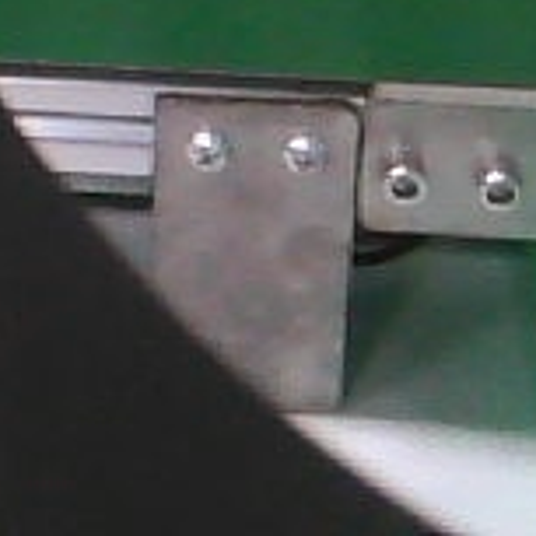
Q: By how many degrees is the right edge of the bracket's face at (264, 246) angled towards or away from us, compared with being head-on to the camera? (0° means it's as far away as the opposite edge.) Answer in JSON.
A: {"direction": "away", "degrees": 6}
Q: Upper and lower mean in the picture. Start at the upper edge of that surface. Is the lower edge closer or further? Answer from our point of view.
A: Further.
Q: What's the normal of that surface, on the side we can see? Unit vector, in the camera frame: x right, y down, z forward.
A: (0.07, 0.70, -0.71)
